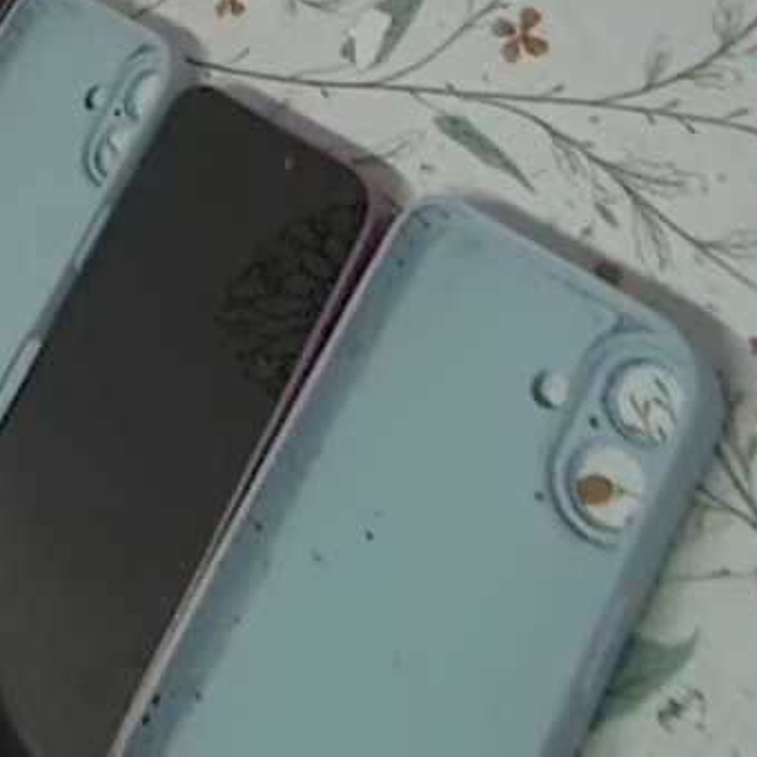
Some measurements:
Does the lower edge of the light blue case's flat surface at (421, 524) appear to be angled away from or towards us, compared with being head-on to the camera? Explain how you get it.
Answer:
Normal (right, down, forward): (-0.48, -0.37, -0.79)
Result: towards
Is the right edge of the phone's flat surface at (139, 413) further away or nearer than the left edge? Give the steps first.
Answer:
Normal (right, down, forward): (-0.48, -0.34, -0.81)
Result: nearer
